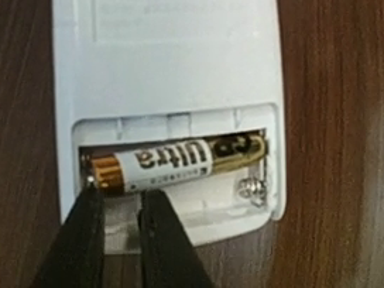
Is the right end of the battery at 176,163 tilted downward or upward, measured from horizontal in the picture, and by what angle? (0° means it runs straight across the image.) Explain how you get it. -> Ends: right 266,143; left 84,179
Result: 11° up
